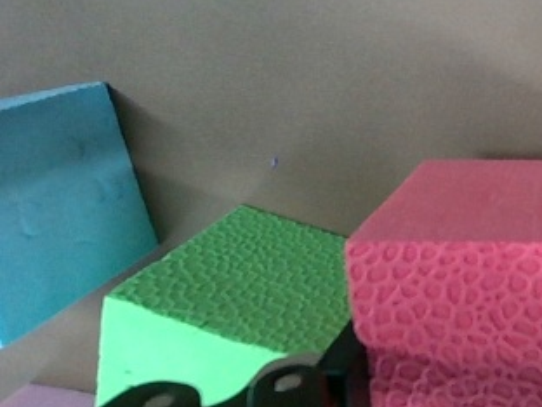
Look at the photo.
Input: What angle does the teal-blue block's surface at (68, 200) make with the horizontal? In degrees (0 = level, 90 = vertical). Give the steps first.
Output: Normal (right, down, forward): [0.83, -0.09, -0.56]
Up: [-0.47, 0.36, -0.80]
Result: 89 deg
